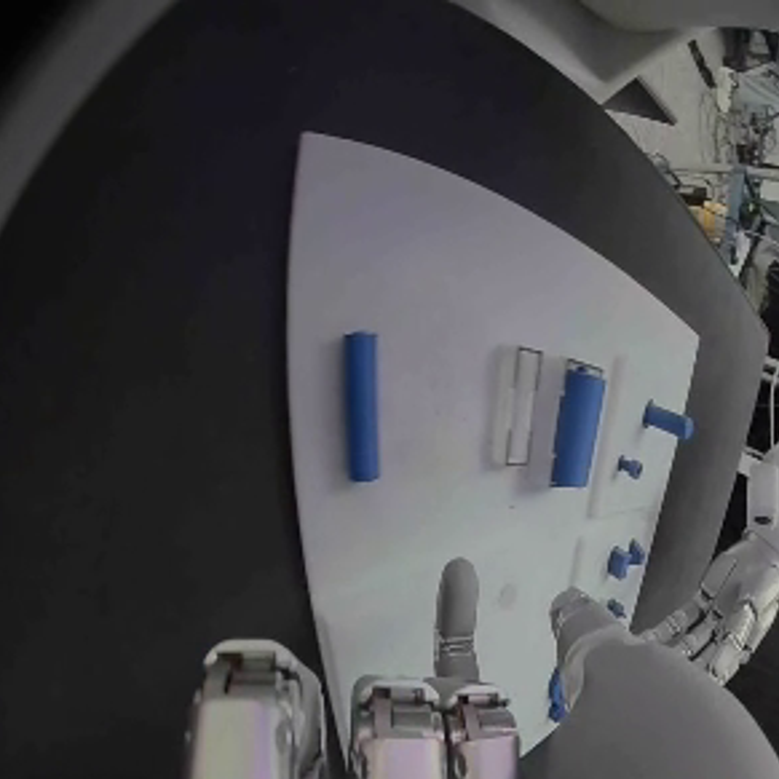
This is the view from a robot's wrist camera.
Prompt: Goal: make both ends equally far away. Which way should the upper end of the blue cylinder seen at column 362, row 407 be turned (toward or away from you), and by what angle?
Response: Turn it away from me by 8 degrees.

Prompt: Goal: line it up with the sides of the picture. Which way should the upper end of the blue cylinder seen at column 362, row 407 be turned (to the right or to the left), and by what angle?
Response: Turn it to the right by 2 degrees.

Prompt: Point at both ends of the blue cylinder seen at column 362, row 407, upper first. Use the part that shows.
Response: column 361, row 332 and column 365, row 481

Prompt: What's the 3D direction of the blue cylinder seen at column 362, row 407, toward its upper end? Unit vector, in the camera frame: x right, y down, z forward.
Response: (-0.02, -1.00, -0.10)

